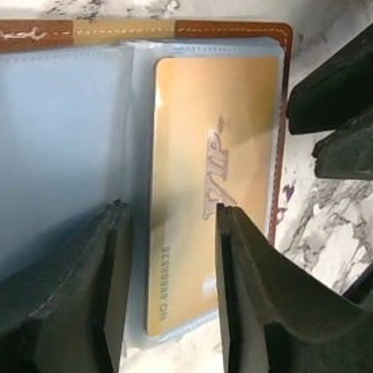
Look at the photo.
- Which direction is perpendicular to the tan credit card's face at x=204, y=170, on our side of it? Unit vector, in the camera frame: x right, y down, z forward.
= x=0.71, y=0.25, z=-0.66
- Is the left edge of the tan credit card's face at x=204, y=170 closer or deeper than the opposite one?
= closer
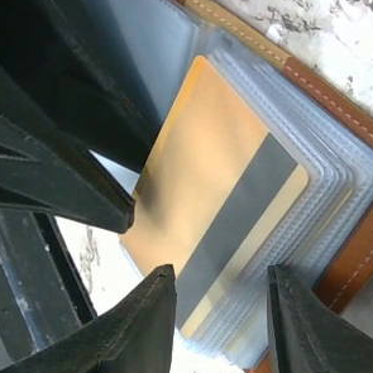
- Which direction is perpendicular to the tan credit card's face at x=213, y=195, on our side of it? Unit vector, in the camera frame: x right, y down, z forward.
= x=-0.76, y=0.16, z=-0.62
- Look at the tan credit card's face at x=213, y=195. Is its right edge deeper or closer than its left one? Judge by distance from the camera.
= closer
